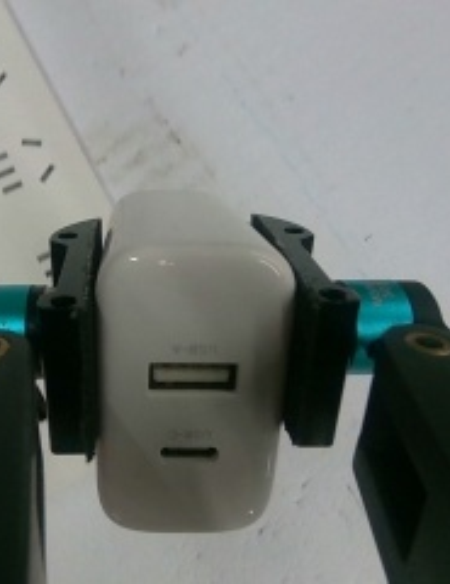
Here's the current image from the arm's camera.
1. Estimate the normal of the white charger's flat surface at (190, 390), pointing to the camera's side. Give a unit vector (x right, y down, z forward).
[0.15, 0.31, -0.94]
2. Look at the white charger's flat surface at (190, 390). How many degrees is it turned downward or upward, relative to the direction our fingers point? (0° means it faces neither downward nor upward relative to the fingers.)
0°
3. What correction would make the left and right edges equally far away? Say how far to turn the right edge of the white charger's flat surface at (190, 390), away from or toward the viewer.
turn it toward the viewer by 6°
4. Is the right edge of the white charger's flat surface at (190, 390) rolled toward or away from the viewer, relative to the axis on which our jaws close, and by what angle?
toward by 1°
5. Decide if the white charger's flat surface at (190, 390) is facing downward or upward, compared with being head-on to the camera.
down
